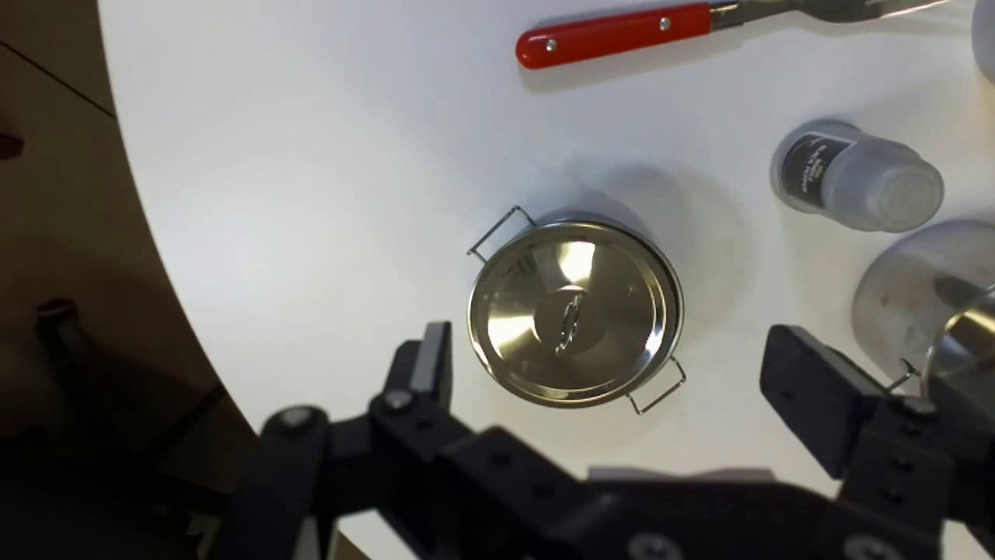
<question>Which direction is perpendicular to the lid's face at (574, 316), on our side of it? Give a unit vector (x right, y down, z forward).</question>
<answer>[-0.10, 0.31, -0.94]</answer>
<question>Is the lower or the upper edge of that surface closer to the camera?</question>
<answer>Upper</answer>
